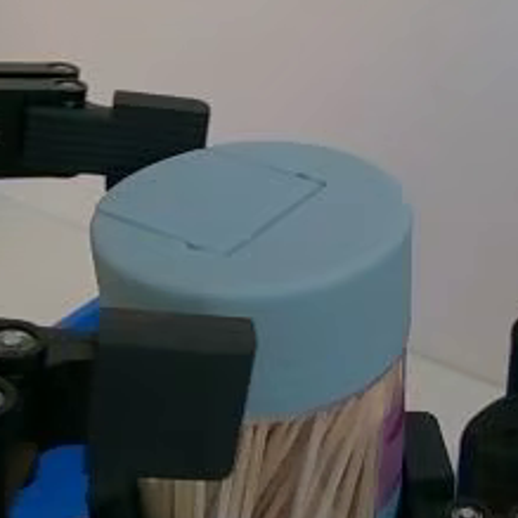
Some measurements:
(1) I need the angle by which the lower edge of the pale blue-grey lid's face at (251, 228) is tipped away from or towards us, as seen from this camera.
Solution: Towards us by 59°.
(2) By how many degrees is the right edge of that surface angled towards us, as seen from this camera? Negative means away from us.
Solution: 1
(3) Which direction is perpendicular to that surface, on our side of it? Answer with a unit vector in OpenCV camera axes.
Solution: (-0.01, -0.84, -0.54)
